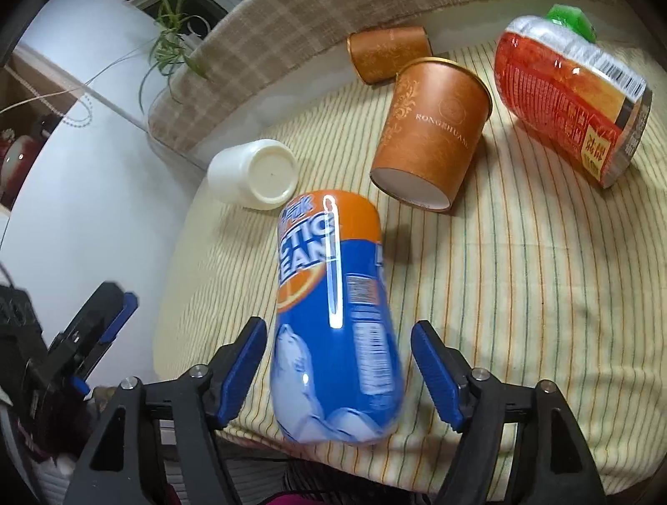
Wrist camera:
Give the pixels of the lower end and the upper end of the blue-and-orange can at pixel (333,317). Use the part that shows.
(338,443) and (328,190)
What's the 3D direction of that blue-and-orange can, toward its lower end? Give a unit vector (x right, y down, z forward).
[0.04, 0.87, -0.49]
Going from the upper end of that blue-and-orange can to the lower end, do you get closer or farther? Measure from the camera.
closer
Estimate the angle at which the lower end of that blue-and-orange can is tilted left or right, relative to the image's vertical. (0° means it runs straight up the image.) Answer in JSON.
{"direction": "right", "degrees": 2}
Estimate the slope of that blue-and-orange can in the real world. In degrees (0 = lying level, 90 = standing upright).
0°
